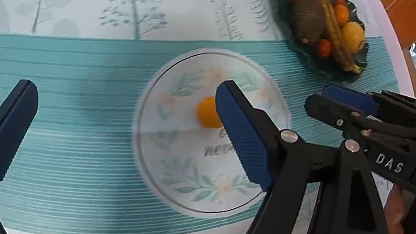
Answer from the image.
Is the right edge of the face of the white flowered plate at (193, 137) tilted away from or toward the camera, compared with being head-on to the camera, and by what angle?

20° away

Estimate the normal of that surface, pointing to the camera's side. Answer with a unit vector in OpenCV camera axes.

[0.38, -0.20, -0.90]

